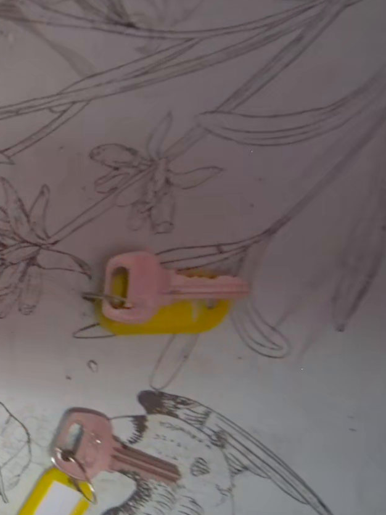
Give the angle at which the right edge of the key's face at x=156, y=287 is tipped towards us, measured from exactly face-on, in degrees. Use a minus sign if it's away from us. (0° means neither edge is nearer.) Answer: -37
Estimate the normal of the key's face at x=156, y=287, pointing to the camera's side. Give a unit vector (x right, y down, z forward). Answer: [0.63, 0.05, -0.77]
